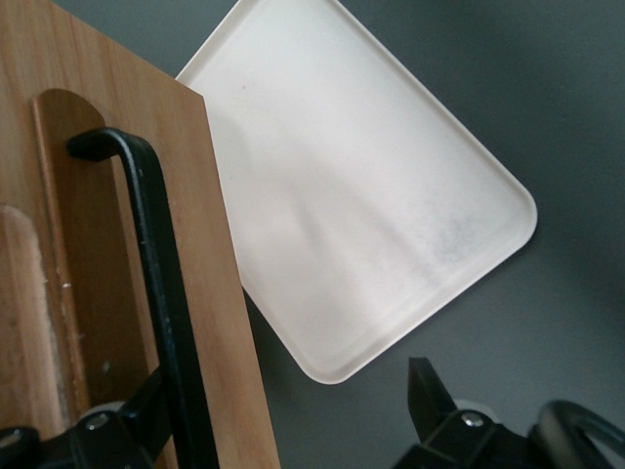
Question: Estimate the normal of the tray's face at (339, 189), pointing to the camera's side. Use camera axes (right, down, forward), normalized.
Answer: [-0.35, 0.00, -0.94]

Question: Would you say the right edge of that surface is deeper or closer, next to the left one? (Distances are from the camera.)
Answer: closer

